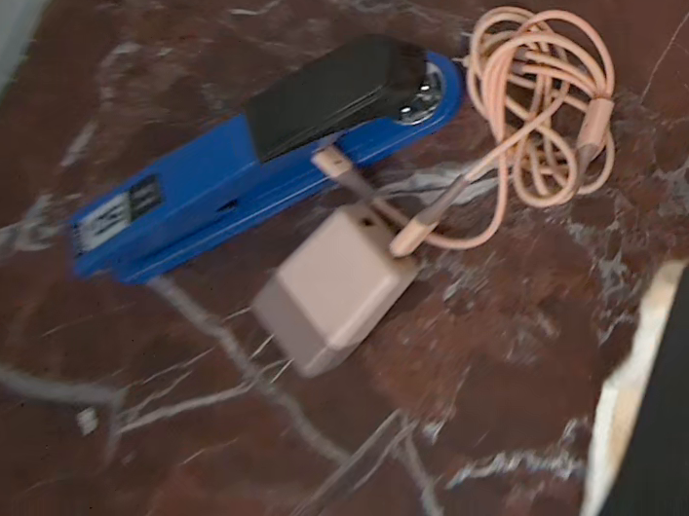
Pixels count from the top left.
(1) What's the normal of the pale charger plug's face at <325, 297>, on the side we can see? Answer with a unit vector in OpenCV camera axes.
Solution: [-0.44, 0.07, -0.90]
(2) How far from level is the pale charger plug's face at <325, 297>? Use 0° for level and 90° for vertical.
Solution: 6 degrees.
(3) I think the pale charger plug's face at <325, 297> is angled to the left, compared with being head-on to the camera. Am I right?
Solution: Yes.
